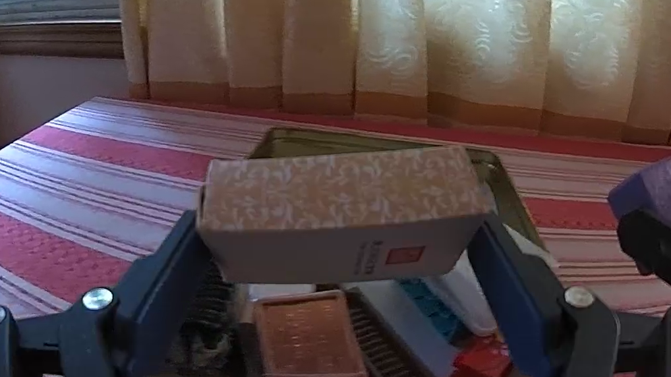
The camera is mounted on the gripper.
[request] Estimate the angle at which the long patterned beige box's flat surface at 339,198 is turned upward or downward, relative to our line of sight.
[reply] Upward by 33 degrees
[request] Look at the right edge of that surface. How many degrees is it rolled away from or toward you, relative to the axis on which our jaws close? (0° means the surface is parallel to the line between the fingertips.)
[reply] Away from me by 2 degrees
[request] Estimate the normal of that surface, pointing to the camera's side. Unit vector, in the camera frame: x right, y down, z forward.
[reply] (0.05, -0.56, -0.83)
